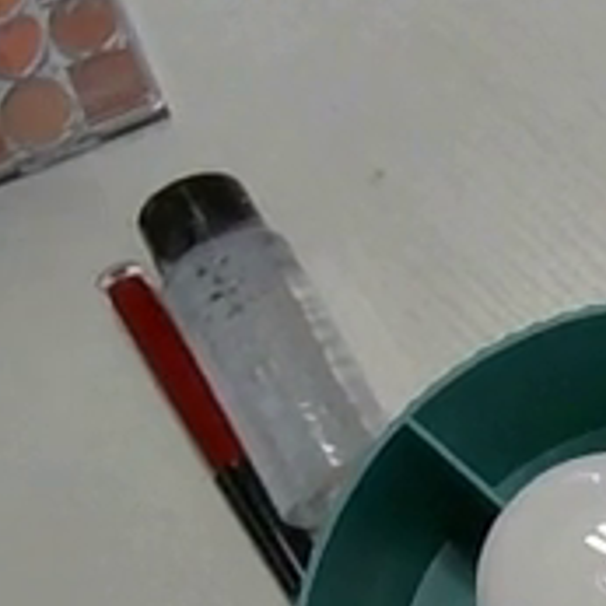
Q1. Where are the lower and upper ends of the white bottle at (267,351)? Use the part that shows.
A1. (350,511) and (179,180)

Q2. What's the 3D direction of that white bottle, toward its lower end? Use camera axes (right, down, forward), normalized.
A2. (0.40, 0.81, -0.43)

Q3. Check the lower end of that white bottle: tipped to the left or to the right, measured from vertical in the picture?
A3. right

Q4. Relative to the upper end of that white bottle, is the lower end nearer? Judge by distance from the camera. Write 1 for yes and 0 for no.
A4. 1

